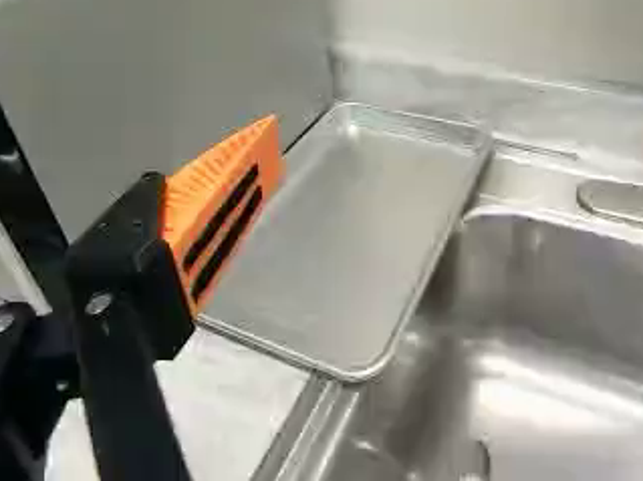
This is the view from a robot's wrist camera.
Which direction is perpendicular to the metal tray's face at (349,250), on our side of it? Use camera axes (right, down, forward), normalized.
[-0.16, -0.66, -0.74]
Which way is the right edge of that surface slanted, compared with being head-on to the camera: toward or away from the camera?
Toward.
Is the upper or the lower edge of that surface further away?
Upper.
